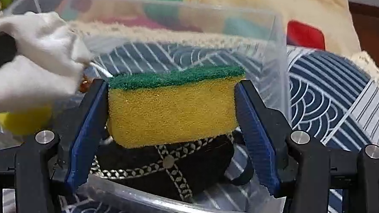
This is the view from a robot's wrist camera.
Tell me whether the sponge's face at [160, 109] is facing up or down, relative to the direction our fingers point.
Up

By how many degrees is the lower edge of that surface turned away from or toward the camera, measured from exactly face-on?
Away from the camera by 7°

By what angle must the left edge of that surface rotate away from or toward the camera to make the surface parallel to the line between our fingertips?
Turn it away from the camera by 1°

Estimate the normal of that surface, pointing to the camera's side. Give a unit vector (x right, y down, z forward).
x=0.09, y=0.11, z=-0.99

